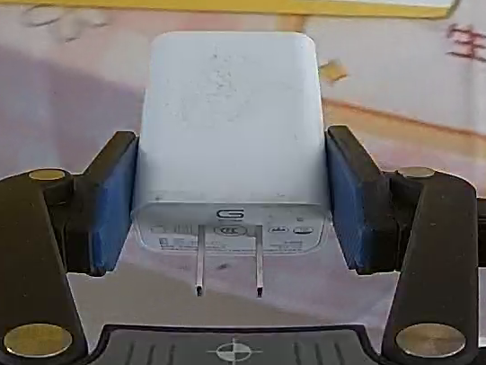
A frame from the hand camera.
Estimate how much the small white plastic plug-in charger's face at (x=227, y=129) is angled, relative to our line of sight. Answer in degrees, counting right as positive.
-2
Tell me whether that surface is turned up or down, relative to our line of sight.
up
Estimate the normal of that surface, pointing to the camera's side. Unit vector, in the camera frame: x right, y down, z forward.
[-0.02, -0.40, -0.92]
